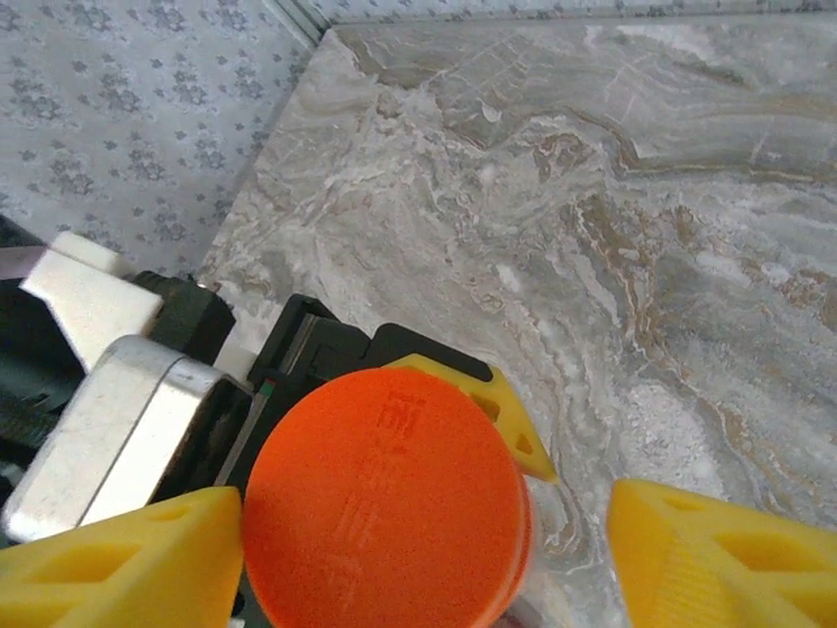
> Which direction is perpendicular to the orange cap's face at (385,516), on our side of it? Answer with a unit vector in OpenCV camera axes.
[-0.14, -0.42, -0.90]
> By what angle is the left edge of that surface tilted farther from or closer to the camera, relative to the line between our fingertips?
7 deg farther
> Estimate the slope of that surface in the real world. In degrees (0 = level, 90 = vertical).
23 deg
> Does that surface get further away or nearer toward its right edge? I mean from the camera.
nearer
